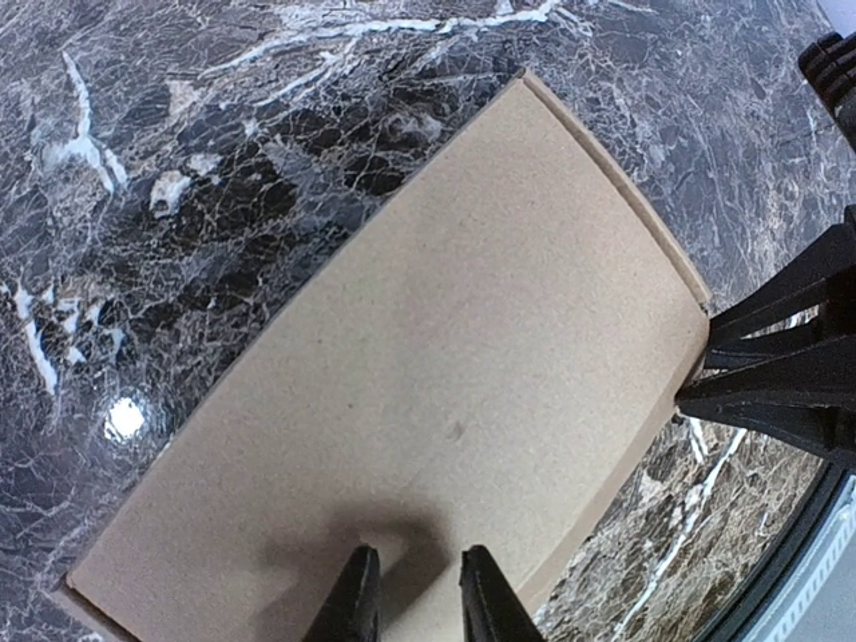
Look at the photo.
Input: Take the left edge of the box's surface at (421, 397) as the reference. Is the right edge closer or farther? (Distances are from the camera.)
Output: farther
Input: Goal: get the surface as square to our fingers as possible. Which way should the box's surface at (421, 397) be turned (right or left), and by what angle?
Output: turn it left by 18°
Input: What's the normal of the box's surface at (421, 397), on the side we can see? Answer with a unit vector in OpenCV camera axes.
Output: [0.29, -0.01, -0.96]
